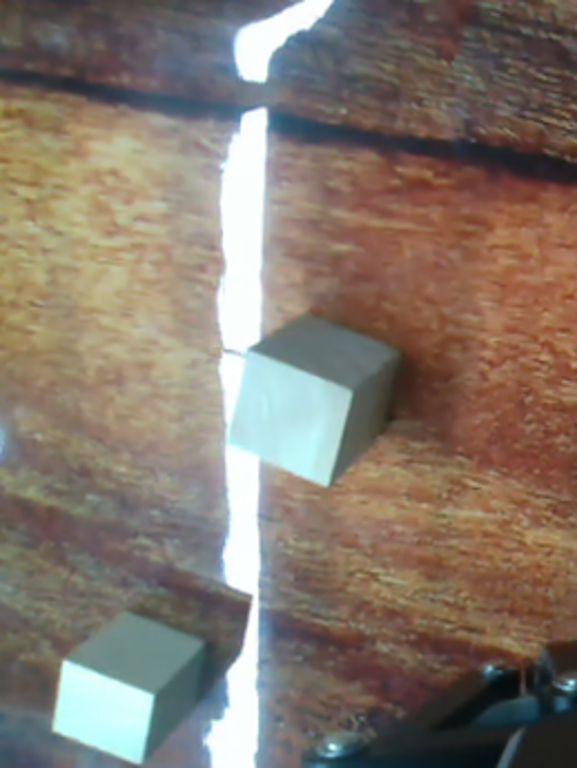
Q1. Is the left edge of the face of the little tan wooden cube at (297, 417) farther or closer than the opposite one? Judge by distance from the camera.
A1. Farther.

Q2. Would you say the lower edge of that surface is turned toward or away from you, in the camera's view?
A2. Away.

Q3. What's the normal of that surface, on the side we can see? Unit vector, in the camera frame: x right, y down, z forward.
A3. (-0.46, 0.33, -0.82)

